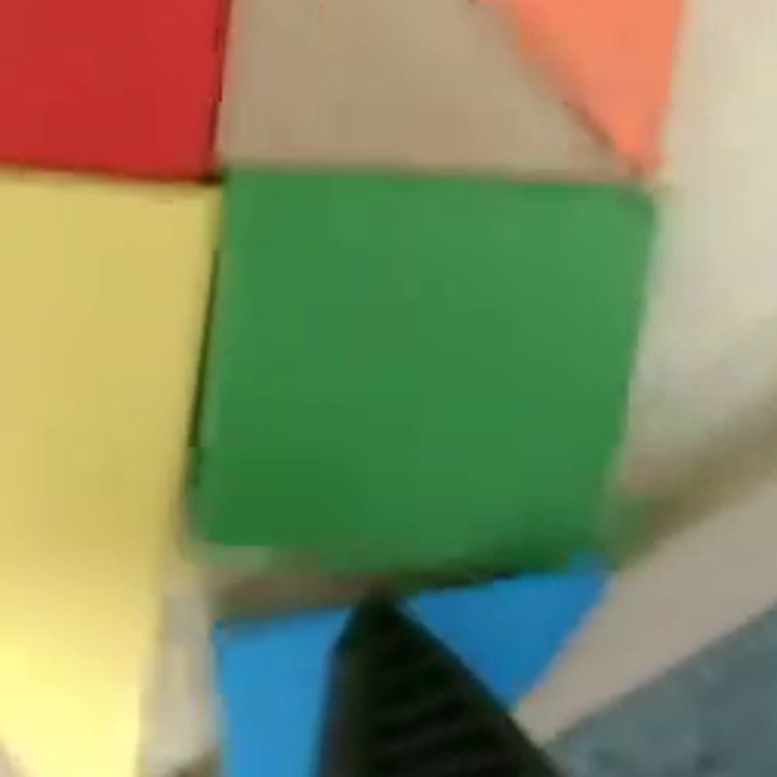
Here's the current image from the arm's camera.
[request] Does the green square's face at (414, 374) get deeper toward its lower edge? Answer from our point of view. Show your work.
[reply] Normal (right, down, forward): x=0.19, y=0.22, z=-0.96
Result: yes
